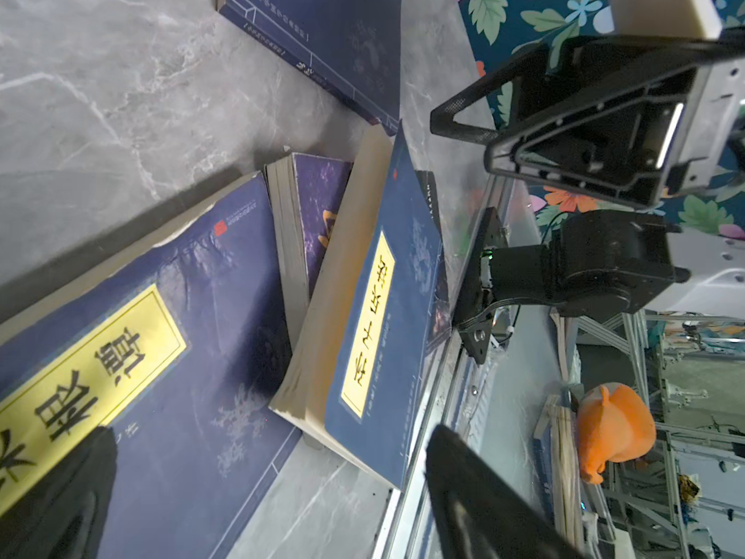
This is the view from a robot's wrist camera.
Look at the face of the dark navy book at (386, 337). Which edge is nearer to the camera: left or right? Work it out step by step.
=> Normal (right, down, forward): x=0.91, y=0.00, z=-0.42
Result: Left.
